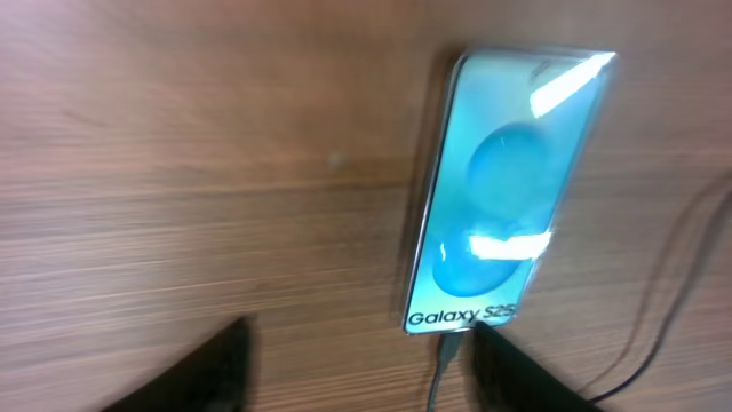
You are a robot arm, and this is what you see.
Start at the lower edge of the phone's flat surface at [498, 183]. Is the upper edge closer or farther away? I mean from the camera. closer
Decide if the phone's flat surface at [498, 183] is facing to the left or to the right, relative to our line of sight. to the right
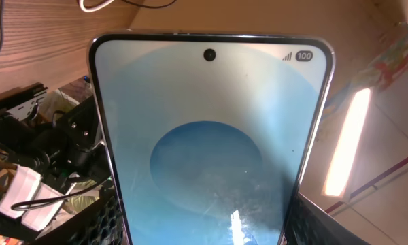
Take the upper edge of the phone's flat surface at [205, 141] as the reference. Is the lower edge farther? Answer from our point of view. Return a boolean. true
